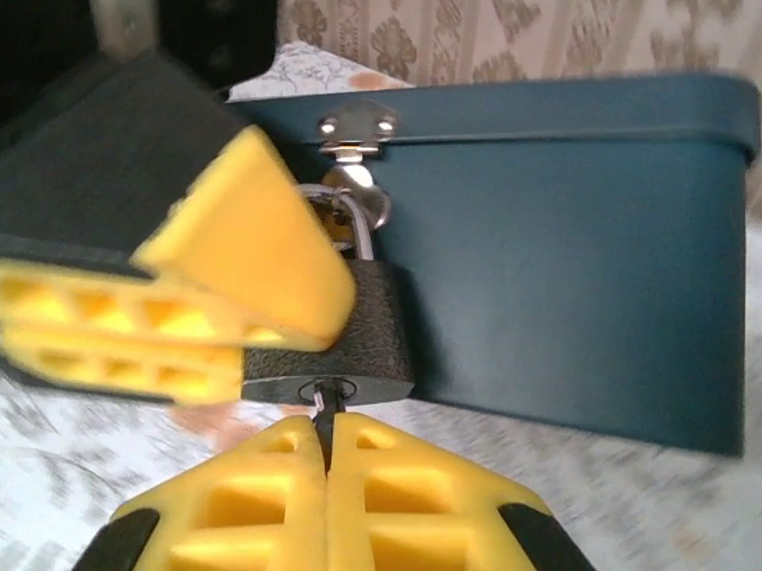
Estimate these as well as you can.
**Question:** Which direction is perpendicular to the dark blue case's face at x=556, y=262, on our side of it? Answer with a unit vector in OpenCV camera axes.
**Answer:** [-0.29, -0.14, -0.95]

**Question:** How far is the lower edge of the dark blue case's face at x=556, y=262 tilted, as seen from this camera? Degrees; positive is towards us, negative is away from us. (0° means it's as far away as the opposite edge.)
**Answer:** 10

